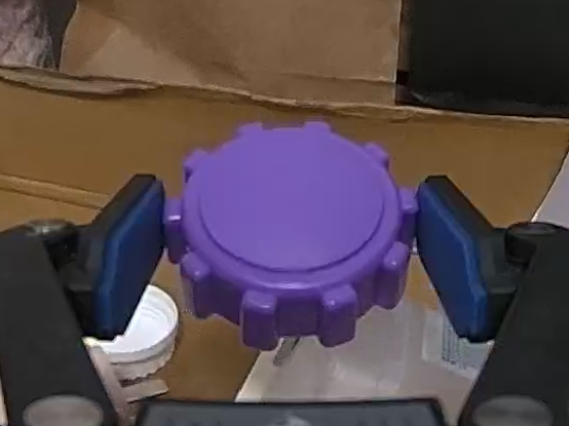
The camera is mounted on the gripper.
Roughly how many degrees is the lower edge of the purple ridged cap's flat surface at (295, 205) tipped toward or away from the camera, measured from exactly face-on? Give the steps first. Normal (right, down, forward): (-0.05, -0.62, -0.78)
Result: Toward the camera by 39 degrees.
